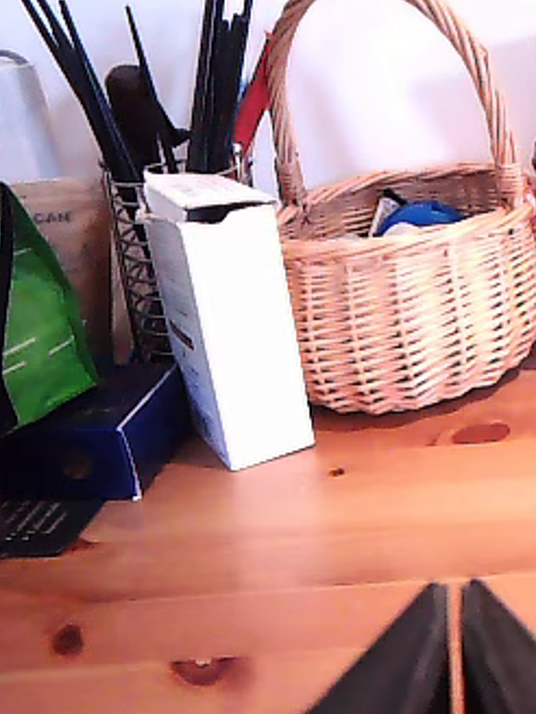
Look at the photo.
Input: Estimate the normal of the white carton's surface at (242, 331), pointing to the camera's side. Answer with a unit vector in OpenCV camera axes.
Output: [0.34, 0.32, -0.89]
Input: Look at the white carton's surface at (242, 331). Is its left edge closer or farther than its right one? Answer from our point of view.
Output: closer
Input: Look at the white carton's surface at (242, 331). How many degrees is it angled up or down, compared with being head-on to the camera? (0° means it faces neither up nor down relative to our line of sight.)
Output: 18 degrees down
